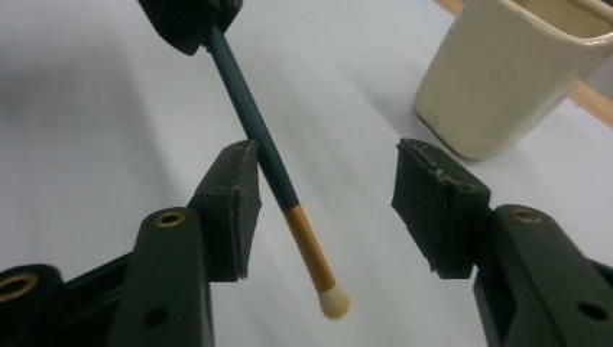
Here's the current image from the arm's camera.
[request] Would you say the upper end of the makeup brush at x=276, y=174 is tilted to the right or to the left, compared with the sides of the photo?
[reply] To the left.
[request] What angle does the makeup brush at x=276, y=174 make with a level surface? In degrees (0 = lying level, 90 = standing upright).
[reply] 35 degrees.
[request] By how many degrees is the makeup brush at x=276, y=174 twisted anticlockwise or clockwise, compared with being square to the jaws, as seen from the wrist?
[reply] 24 degrees anticlockwise.
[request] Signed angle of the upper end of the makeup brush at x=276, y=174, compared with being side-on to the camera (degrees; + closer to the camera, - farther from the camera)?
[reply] 7
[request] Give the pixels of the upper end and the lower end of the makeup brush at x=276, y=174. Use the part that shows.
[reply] x=210, y=28 and x=340, y=317
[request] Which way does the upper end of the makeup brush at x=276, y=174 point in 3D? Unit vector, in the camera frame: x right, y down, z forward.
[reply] x=-0.40, y=-0.91, z=-0.13
